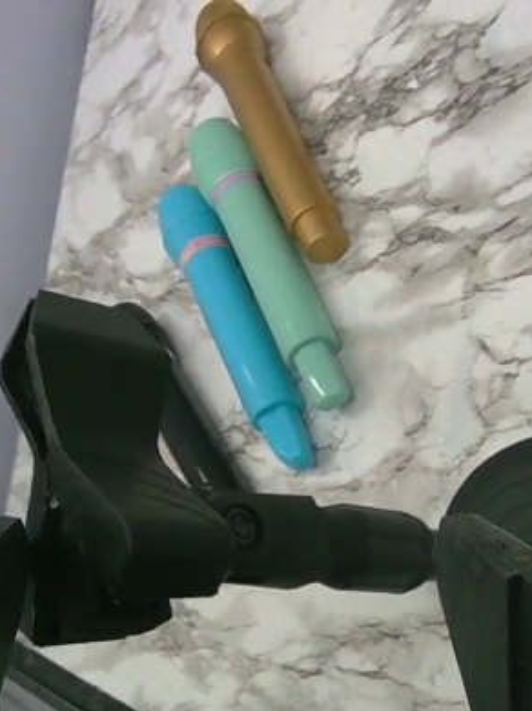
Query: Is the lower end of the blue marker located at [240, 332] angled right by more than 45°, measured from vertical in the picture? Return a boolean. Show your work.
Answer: Ends: lower [304, 469]; upper [171, 187]
Result: false
